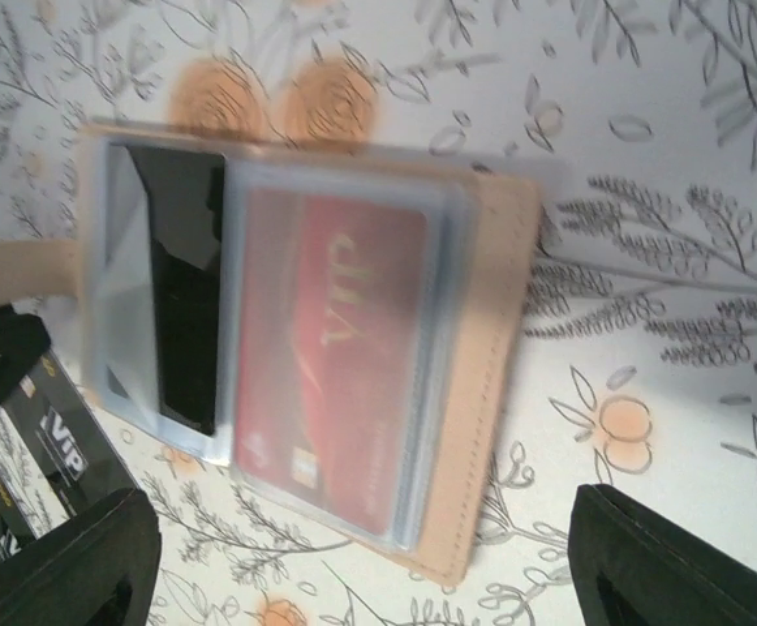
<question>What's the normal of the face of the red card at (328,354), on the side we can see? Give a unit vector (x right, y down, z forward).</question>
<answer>(-0.46, 0.16, -0.87)</answer>
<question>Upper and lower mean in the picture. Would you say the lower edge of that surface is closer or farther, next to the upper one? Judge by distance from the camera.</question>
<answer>farther</answer>
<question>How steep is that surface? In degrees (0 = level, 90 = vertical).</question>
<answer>0 degrees</answer>
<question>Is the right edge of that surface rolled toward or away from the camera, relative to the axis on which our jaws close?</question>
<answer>toward</answer>
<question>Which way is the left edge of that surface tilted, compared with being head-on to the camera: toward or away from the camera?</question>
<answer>away</answer>
